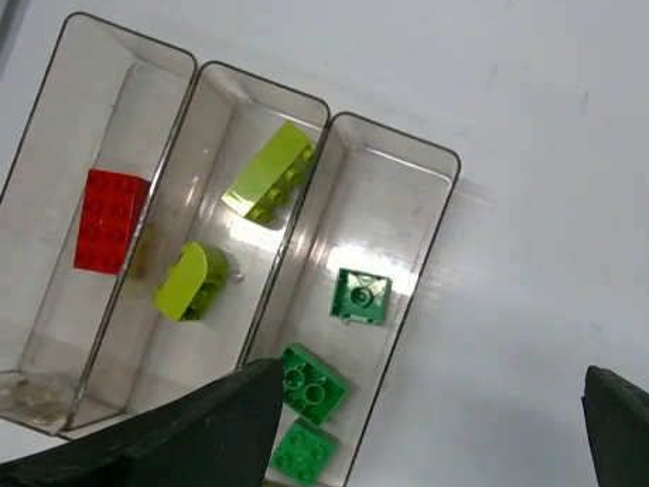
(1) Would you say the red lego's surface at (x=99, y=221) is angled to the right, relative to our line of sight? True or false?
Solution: false
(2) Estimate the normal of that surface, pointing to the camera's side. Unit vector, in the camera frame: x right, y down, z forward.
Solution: (-0.23, -0.11, -0.97)
